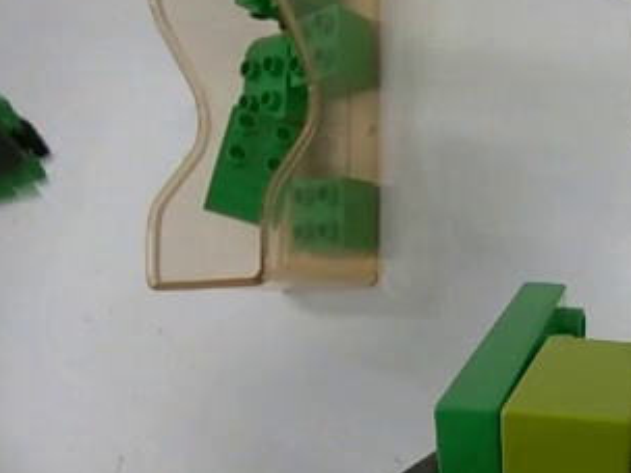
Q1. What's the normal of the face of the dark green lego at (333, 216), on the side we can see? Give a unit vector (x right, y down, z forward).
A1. x=0.69, y=-0.10, z=-0.72

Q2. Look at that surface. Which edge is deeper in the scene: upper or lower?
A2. The upper edge.

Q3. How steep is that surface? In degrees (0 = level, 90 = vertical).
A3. 86 degrees.

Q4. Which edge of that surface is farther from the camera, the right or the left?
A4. The right edge.

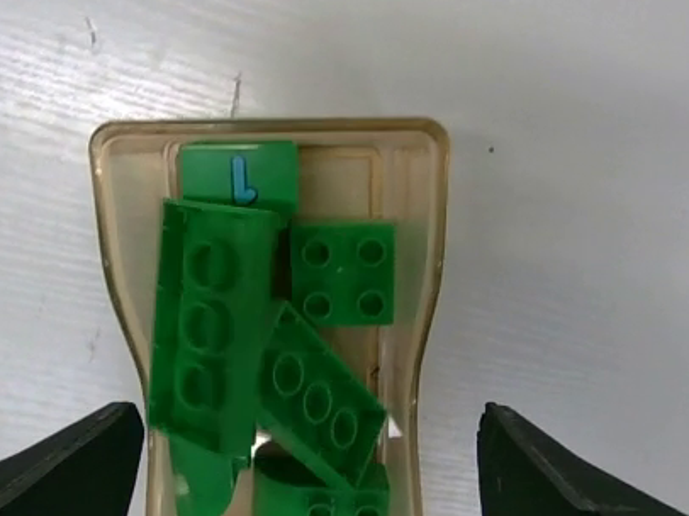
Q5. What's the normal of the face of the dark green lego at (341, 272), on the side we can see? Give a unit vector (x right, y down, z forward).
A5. x=-0.01, y=0.27, z=-0.96

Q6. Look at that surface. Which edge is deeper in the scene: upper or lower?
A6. The lower edge.

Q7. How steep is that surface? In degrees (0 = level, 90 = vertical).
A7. 7 degrees.

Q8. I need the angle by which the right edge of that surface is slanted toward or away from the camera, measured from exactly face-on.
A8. Toward the camera by 1 degree.

